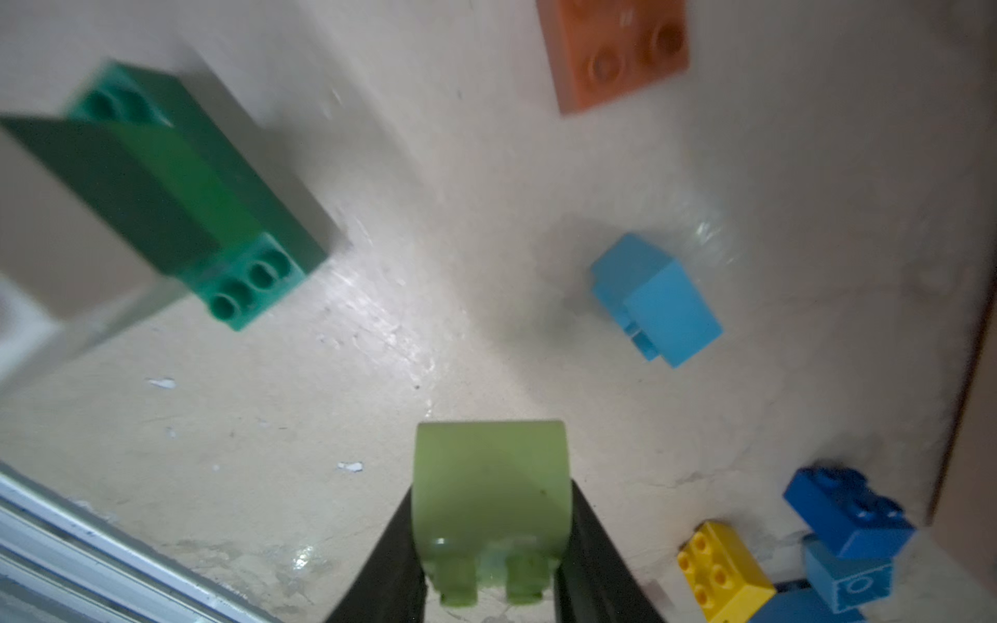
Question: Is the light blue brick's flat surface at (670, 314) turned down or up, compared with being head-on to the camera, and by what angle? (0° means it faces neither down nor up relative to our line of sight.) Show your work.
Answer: Normal (right, down, forward): x=0.08, y=0.40, z=-0.91
Result: 27 degrees down.

